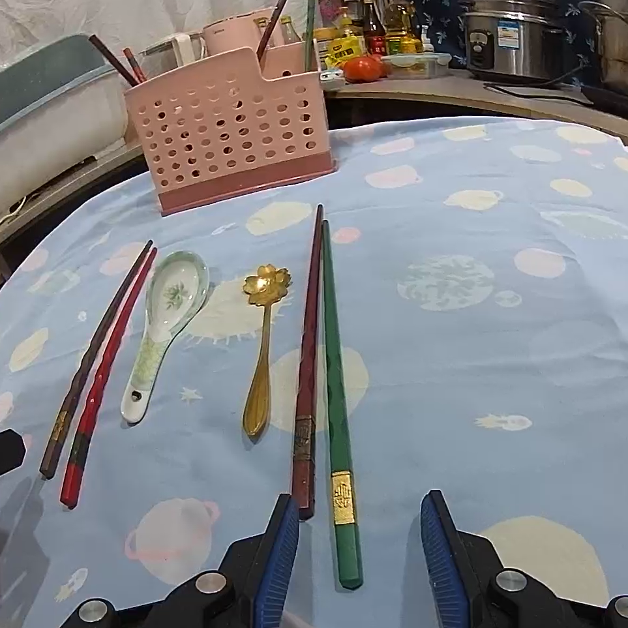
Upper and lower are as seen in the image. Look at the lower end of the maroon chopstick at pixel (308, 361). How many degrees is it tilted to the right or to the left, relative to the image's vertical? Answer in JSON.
{"direction": "left", "degrees": 3}

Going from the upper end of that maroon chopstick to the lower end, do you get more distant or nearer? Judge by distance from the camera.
nearer

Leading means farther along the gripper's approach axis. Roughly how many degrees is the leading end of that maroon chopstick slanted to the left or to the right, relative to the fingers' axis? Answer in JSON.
{"direction": "left", "degrees": 3}

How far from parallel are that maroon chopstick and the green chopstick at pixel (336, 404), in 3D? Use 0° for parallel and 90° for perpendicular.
3°

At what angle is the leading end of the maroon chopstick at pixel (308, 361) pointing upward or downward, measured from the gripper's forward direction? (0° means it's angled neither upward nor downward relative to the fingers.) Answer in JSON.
{"direction": "up", "degrees": 36}

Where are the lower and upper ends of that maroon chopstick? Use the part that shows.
(301, 519) and (320, 205)

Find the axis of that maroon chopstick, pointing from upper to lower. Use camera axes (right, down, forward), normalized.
(-0.03, 0.61, -0.79)

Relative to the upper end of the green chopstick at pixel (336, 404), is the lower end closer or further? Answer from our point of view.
closer

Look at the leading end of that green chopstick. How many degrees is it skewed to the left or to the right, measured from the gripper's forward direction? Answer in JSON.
{"direction": "left", "degrees": 6}

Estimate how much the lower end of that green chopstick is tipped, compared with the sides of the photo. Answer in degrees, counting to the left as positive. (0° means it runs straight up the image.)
-4

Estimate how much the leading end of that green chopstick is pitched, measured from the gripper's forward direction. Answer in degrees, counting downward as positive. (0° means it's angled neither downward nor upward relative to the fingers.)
-35

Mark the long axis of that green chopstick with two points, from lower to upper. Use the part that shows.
(351, 589) and (325, 219)

